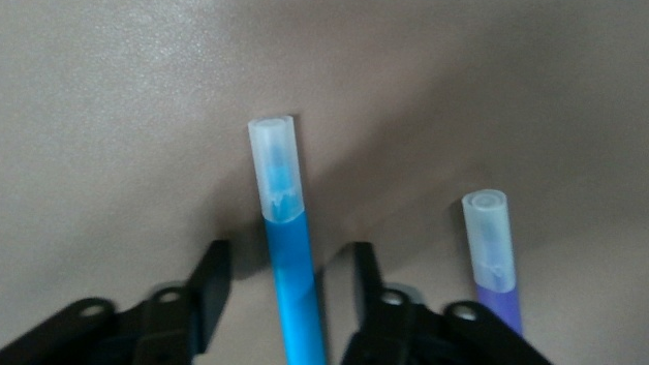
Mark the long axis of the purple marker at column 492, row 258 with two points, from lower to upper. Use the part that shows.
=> column 507, row 335 and column 480, row 190
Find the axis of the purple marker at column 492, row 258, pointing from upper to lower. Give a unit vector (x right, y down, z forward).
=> (0.24, 0.92, 0.30)
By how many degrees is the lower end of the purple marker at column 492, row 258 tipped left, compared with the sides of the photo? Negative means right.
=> -11
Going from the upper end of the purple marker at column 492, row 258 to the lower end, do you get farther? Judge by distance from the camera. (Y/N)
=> Y
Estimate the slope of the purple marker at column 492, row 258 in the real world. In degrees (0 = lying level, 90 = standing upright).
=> 5°.
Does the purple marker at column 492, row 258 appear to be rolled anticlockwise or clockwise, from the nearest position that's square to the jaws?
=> Anticlockwise.
